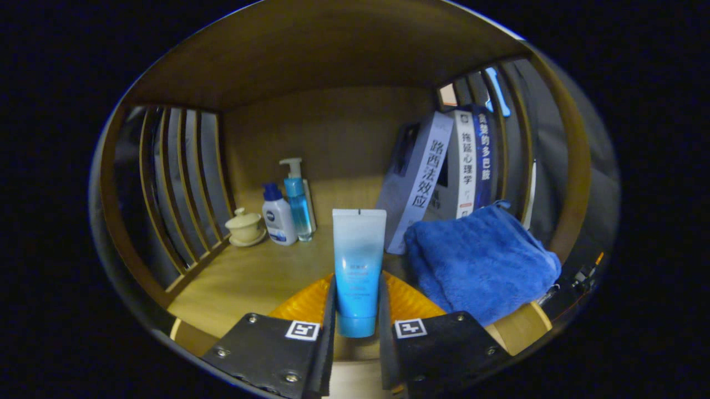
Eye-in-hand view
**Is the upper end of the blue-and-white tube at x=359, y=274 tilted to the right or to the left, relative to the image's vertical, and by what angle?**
2° right

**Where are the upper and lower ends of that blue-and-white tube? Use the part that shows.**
x=362, y=208 and x=356, y=338

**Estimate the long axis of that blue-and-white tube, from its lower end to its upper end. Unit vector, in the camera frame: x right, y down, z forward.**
(0.04, -0.99, 0.17)

